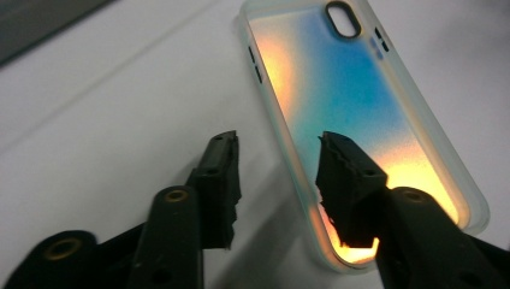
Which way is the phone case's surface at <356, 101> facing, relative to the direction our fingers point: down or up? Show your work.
Normal (right, down, forward): [0.06, -0.38, -0.92]
Fingers: [0.00, -0.30, 0.95]
Result: up
